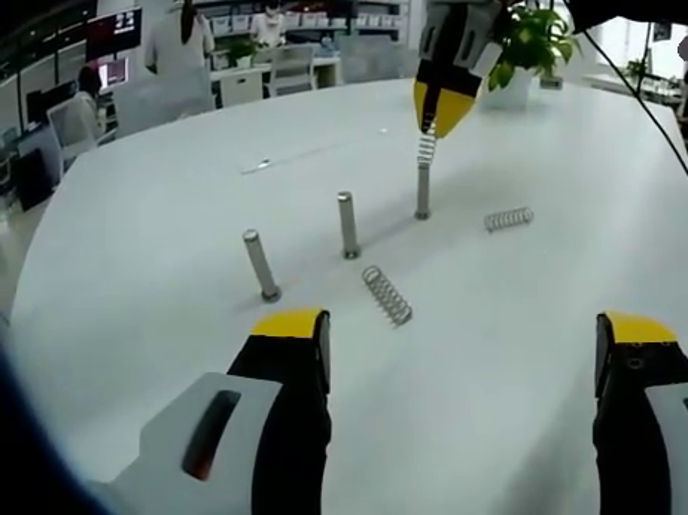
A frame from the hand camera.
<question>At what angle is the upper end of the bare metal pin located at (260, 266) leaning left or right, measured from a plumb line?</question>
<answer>0°.</answer>
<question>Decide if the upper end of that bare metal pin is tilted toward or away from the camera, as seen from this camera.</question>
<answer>Toward.</answer>
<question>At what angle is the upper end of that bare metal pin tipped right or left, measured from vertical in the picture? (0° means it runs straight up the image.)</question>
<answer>Left by 20°.</answer>
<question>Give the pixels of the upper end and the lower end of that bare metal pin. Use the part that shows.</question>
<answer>(248, 230) and (274, 301)</answer>
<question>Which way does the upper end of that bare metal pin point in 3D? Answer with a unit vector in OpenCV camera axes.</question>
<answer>[-0.12, -0.77, -0.63]</answer>
